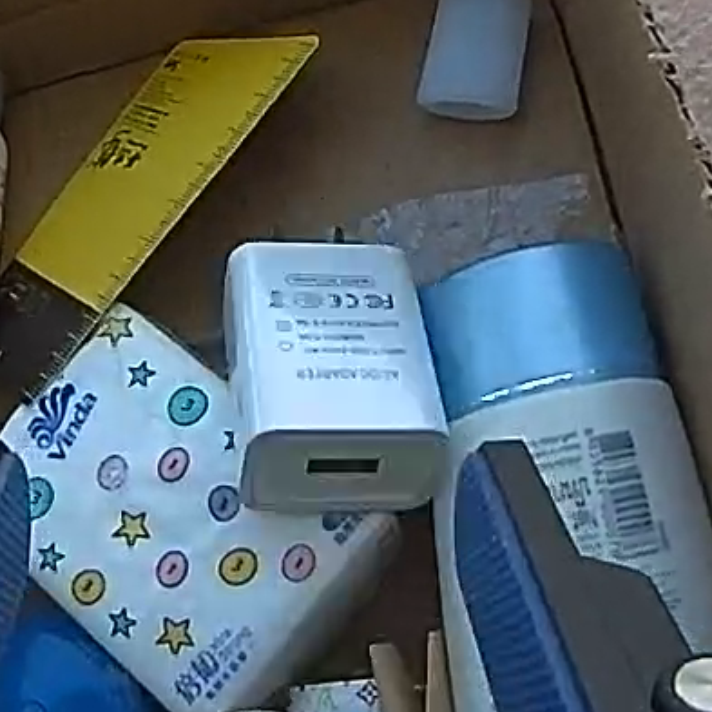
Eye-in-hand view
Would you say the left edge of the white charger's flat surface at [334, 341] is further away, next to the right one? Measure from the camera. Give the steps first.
Normal (right, down, forward): (0.20, -0.64, -0.74)
Result: no
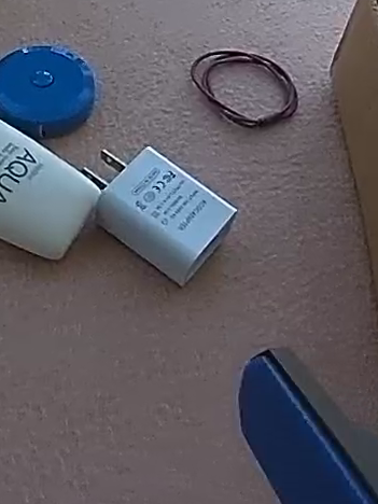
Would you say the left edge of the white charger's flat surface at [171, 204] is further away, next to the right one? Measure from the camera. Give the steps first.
Normal (right, down, forward): (0.20, -0.49, -0.85)
Result: no
